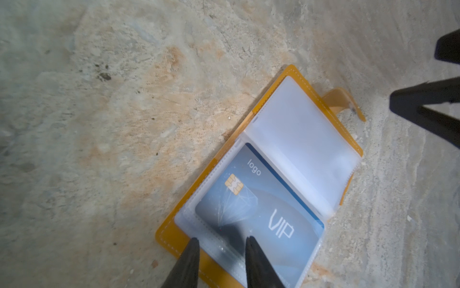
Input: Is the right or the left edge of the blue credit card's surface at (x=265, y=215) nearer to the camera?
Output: left
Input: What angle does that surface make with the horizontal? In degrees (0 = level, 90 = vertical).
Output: 2 degrees
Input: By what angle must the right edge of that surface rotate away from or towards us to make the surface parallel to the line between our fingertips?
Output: turn it 18 degrees towards us
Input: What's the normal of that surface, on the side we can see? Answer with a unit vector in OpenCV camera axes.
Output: x=0.37, y=-0.19, z=-0.91
